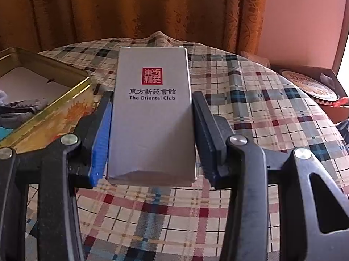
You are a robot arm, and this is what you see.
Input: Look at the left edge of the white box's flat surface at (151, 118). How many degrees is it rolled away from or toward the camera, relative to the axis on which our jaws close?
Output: Away from the camera by 1°.
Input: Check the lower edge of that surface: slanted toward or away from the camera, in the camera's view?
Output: Toward the camera.
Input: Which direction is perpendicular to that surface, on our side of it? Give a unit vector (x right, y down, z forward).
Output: x=0.07, y=-0.29, z=-0.96
